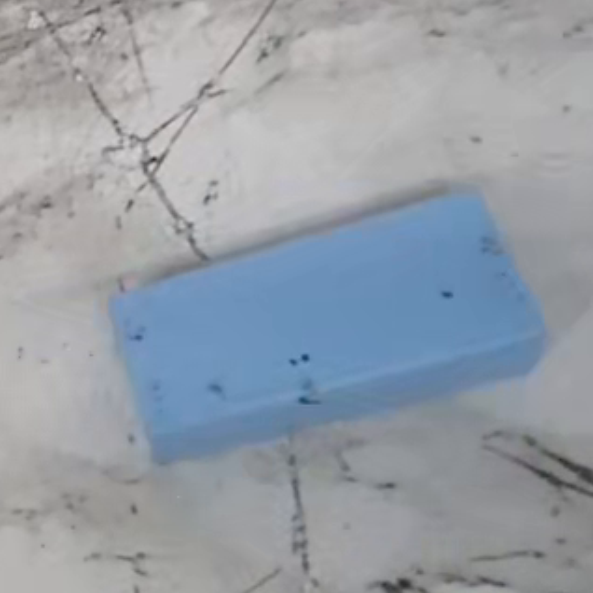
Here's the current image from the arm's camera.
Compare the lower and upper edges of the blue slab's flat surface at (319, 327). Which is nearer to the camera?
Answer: the lower edge
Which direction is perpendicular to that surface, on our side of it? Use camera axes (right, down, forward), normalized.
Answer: [-0.01, -0.46, -0.89]
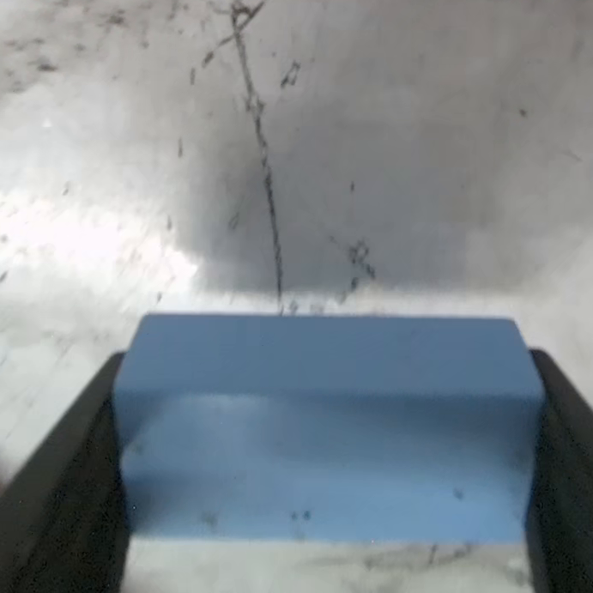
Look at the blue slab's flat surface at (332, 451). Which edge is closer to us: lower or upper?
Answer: the upper edge
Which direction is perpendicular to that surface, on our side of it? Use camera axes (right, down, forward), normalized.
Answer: [-0.03, 0.63, -0.78]
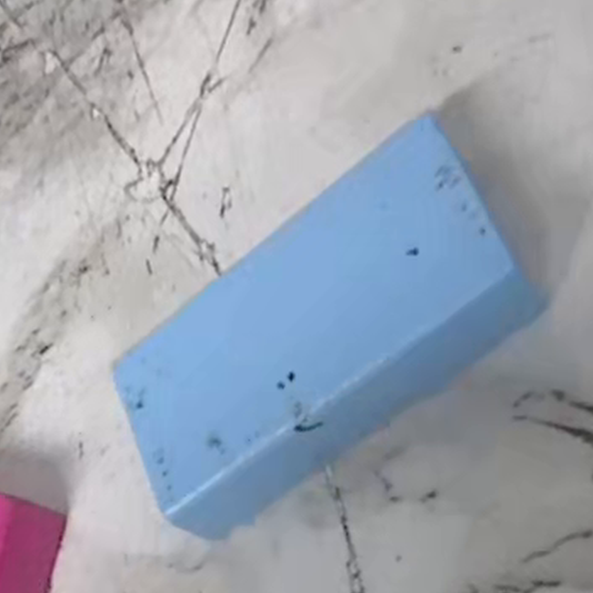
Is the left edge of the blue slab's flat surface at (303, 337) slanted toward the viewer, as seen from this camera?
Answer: no
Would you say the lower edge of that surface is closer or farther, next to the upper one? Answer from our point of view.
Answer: closer
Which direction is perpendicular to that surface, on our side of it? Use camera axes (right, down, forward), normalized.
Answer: [-0.48, -0.37, -0.79]
